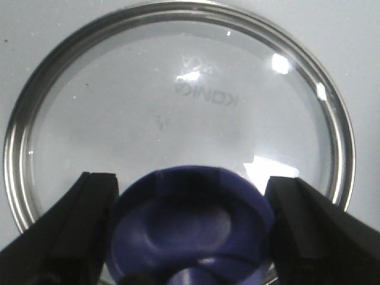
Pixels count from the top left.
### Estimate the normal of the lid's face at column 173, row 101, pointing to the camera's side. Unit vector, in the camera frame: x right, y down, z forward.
[0.05, 0.29, -0.95]

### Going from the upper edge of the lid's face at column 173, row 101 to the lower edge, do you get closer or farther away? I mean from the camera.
farther away

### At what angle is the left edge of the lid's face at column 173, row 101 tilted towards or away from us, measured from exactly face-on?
0°

